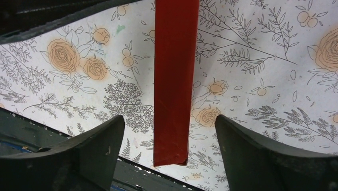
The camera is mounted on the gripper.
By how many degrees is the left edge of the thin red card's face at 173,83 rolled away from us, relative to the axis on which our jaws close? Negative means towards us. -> 2
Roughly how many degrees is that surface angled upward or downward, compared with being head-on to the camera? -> Down by 12 degrees.
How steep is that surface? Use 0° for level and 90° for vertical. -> 8 degrees.
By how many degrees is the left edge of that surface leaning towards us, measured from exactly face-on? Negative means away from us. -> -2
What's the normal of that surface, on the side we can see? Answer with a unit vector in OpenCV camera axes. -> x=-0.06, y=0.27, z=-0.96
